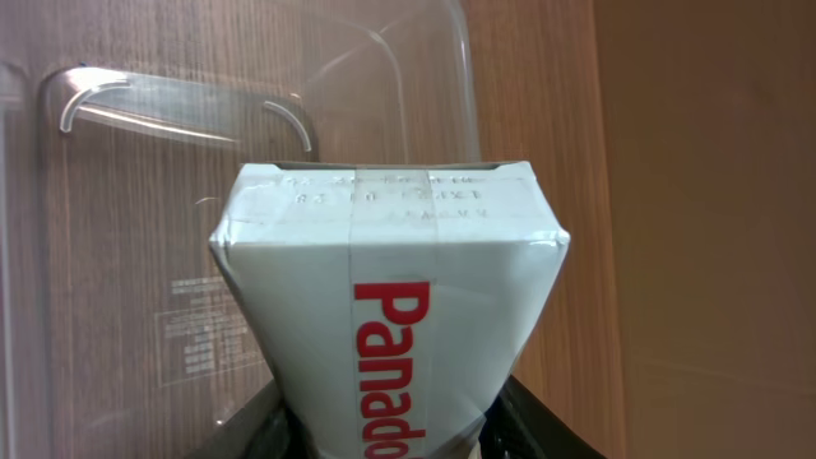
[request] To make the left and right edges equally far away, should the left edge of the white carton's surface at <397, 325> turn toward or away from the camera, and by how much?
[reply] turn it away from the camera by 5 deg
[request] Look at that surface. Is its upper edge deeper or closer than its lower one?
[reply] closer
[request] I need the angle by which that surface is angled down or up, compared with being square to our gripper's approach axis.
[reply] down by 2 deg
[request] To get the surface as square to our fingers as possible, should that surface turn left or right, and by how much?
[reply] turn it left by 5 deg
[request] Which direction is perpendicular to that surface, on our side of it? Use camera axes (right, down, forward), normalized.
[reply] x=0.08, y=0.46, z=-0.89
